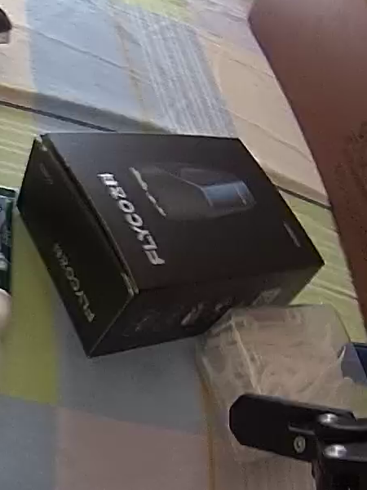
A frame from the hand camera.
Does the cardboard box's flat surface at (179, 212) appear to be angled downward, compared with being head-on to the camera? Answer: no
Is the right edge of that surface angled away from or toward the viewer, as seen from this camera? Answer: away from the viewer
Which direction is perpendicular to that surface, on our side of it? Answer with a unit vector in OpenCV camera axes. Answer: [0.51, -0.61, -0.60]
